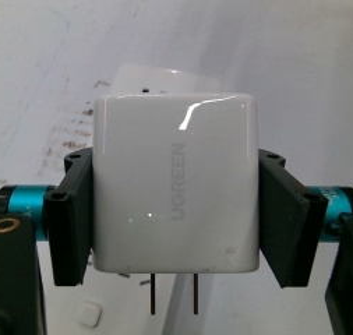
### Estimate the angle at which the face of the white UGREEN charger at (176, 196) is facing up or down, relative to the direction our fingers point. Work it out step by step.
Normal (right, down, forward): [0.06, 0.06, -1.00]
Fingers: [-0.10, -0.32, 0.94]
Result: Up by 15°.

